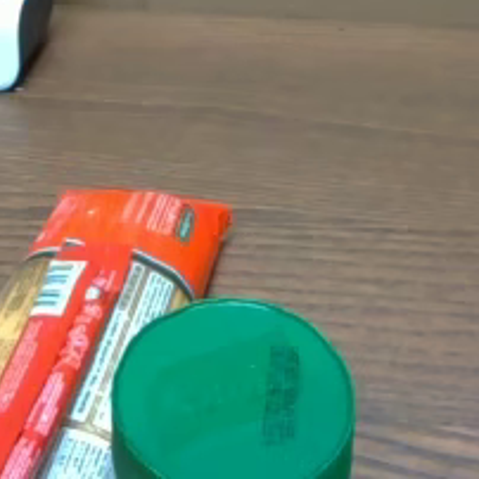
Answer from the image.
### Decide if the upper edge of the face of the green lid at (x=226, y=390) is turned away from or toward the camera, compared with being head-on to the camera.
away

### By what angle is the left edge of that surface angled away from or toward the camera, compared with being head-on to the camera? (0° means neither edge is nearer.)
1° toward

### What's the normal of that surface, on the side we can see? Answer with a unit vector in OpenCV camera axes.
(0.02, -0.79, -0.61)

